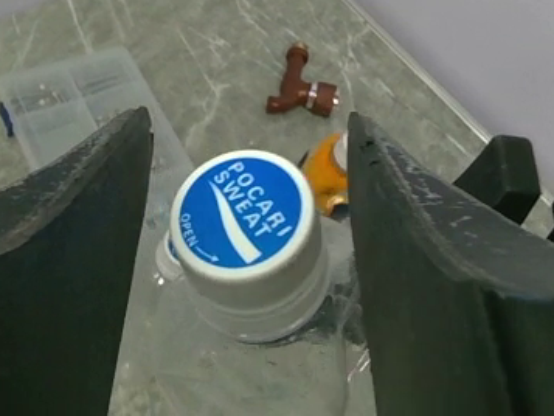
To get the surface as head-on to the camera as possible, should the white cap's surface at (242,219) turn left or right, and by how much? turn it 9 degrees right
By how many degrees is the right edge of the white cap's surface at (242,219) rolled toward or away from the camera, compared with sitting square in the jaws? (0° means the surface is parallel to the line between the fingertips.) 6 degrees toward the camera
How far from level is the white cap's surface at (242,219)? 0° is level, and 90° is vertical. 24 degrees
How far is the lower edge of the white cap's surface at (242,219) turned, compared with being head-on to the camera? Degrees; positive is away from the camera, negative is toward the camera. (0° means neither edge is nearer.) -26
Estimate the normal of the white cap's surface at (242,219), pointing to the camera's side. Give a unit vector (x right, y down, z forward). x=-0.11, y=-0.44, z=-0.89
